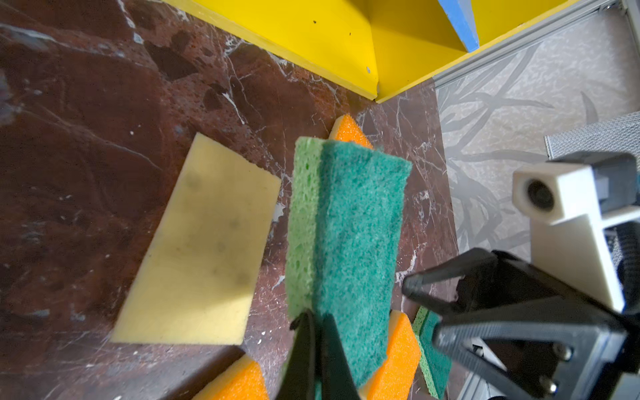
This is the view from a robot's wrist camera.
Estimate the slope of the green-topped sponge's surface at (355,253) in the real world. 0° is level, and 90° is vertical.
15 degrees
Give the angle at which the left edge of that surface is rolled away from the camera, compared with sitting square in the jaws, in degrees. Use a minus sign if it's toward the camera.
-44
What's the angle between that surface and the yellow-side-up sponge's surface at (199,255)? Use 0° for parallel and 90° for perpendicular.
15 degrees
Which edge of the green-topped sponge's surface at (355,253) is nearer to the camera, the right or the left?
The left edge
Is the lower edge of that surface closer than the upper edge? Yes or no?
No
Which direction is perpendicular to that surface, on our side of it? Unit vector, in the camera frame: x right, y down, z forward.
[0.70, 0.12, -0.70]
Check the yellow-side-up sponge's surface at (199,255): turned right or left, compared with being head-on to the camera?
Right
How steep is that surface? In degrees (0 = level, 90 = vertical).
0 degrees
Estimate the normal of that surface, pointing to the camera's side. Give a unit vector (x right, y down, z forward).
[0.70, -0.14, -0.70]
